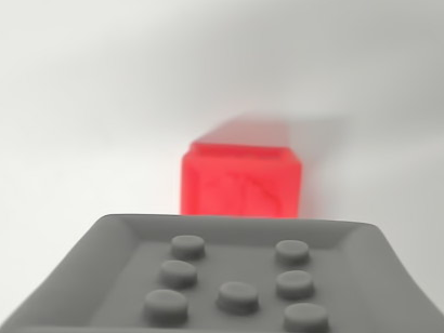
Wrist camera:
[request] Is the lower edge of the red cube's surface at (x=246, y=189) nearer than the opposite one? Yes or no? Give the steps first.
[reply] Normal (right, down, forward): (-0.04, 0.14, -0.99)
Result: No
